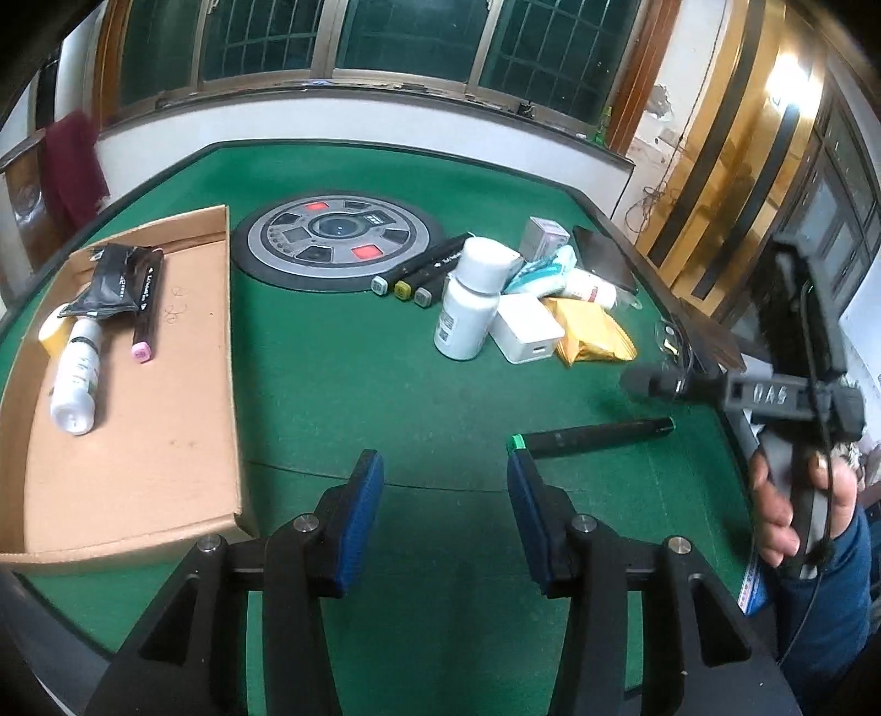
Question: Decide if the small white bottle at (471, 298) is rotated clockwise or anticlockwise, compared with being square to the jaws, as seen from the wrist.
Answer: Clockwise.

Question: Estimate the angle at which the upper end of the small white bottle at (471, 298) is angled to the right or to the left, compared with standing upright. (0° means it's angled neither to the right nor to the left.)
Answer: Left by 1 degree.

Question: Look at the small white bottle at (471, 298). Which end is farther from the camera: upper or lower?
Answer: Lower.

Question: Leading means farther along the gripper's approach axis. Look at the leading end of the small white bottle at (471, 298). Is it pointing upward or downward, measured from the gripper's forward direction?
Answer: Down.

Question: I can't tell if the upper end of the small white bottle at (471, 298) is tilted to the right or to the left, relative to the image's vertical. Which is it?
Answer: Right.

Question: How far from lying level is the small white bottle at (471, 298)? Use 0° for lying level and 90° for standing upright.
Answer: 82 degrees.

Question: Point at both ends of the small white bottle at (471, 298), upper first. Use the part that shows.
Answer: (490, 239) and (452, 358)

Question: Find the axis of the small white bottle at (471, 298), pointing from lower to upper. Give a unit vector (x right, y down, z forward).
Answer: [0.22, -0.76, -0.62]

